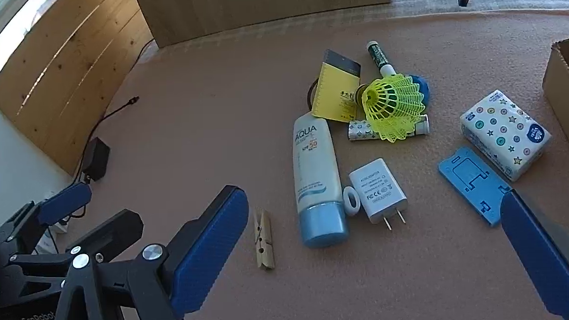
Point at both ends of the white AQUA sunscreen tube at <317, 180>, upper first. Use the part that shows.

<309, 113> and <327, 246>

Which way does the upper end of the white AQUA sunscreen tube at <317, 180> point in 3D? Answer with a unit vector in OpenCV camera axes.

x=-0.03, y=-0.83, z=0.56

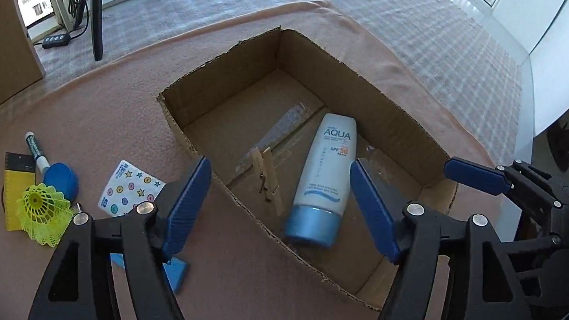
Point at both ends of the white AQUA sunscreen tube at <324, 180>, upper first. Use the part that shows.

<338, 114> and <307, 243>

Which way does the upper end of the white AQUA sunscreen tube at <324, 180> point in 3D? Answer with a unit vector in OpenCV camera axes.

x=0.29, y=-0.82, z=0.49

